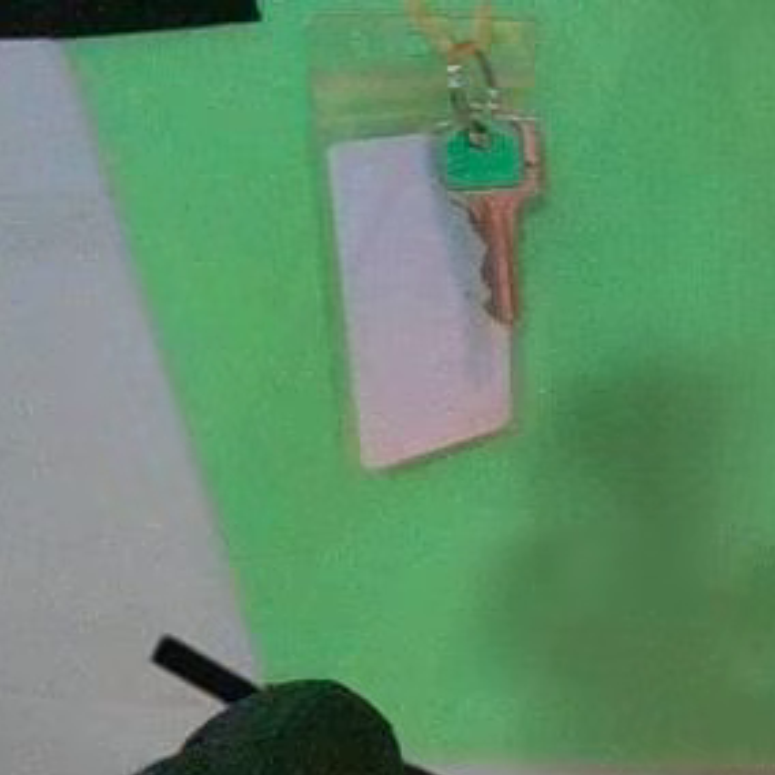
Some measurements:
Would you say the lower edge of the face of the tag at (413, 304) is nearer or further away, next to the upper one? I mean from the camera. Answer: Further away.
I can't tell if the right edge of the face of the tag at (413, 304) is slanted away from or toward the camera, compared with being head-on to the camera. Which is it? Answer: Away.
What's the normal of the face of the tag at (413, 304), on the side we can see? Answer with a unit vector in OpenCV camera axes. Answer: x=0.43, y=0.23, z=-0.88
